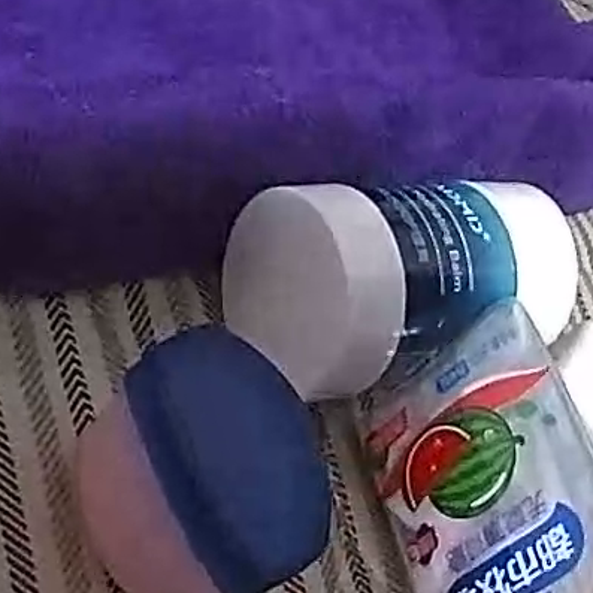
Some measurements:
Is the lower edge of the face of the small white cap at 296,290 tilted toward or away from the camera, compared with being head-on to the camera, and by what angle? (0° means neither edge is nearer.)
away from the camera by 7°
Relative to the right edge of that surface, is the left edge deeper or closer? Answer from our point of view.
deeper
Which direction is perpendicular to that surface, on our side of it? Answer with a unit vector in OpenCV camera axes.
(-0.71, 0.09, -0.70)
